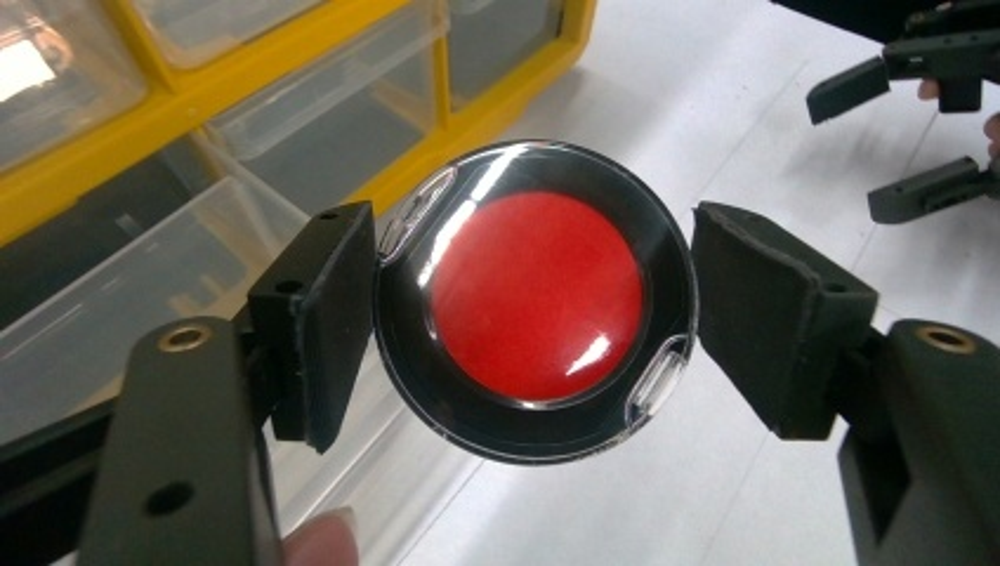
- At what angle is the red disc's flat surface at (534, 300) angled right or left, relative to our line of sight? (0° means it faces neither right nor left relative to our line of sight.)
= Right by 5 degrees.
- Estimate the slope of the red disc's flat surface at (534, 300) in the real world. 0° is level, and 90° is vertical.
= 25 degrees.
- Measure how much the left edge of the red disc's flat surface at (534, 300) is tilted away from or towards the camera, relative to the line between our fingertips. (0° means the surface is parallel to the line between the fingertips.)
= Towards the camera by 1 degree.
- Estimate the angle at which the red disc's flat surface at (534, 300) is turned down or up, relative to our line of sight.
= Up by 6 degrees.
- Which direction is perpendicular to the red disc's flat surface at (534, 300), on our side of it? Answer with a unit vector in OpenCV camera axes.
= [0.02, -0.14, -0.99]
